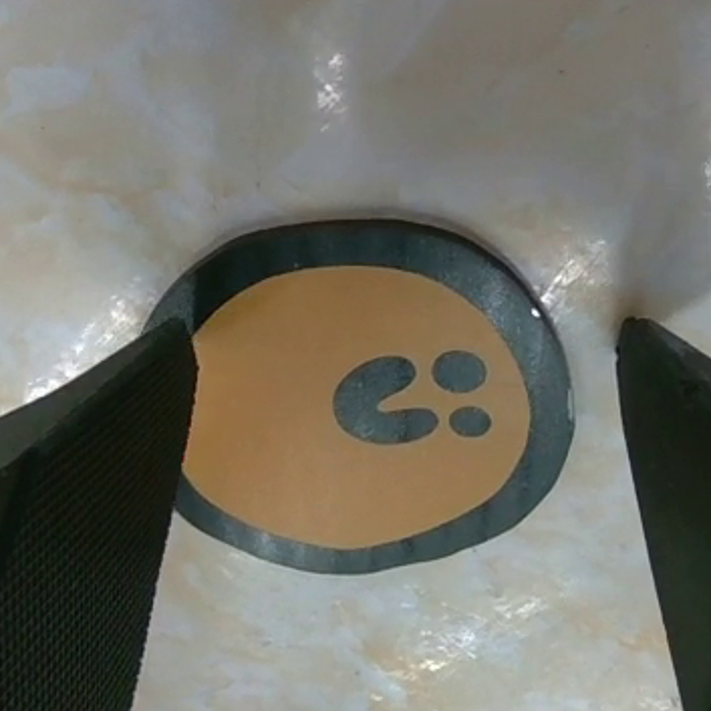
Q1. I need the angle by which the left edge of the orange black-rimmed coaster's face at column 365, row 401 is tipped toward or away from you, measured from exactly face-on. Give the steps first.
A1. Normal (right, down, forward): x=-0.12, y=0.64, z=-0.76
Result: away from me by 9 degrees

